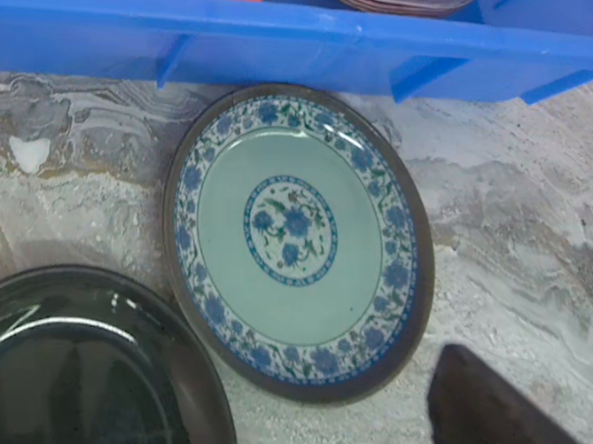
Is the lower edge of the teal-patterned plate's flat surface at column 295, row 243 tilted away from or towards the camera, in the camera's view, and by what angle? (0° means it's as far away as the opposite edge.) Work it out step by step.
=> Normal (right, down, forward): x=0.45, y=-0.19, z=-0.87
Result: 11° towards
